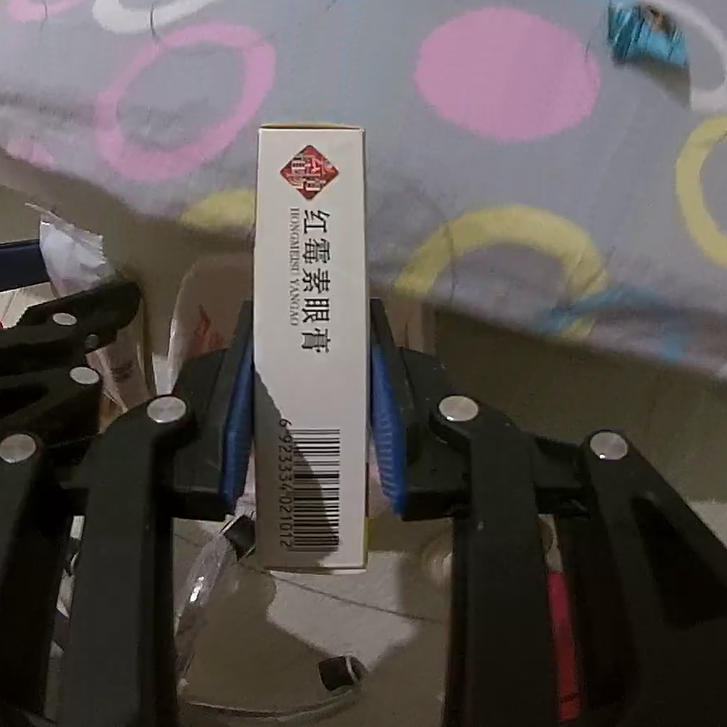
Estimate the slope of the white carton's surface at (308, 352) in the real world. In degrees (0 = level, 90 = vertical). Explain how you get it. Normal (right, down, forward): (0.12, 0.08, -0.99)
Up: (0.00, -0.14, -0.99)
Result: 14°
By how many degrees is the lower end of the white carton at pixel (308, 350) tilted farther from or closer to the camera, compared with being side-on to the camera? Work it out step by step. Ends: lower (312, 570); upper (306, 125)
Axis, upper to lower (right, down, forward): (0.02, 1.00, 0.08)
Result: farther by 4°
